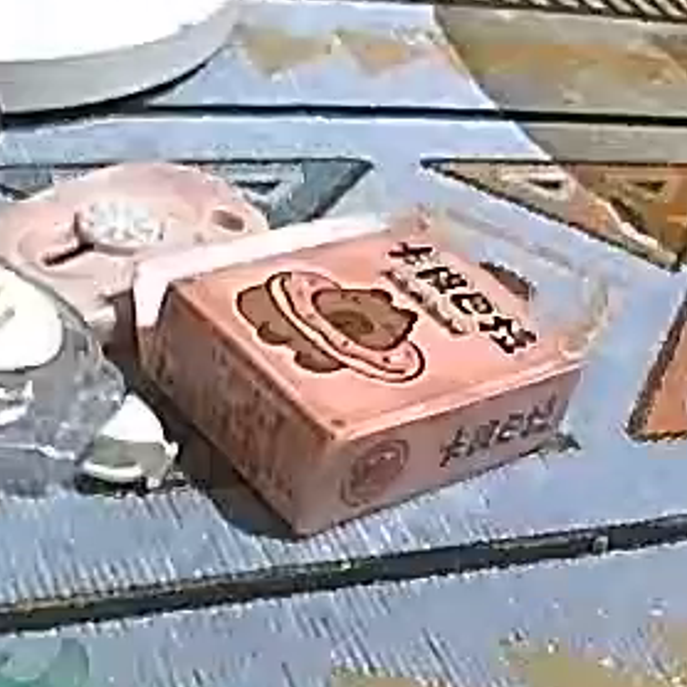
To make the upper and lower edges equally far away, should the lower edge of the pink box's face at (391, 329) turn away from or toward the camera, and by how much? Turn it away from the camera by 56 degrees.
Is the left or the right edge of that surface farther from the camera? Right.
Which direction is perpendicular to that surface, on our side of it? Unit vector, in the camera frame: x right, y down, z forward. x=0.26, y=-0.79, z=-0.56
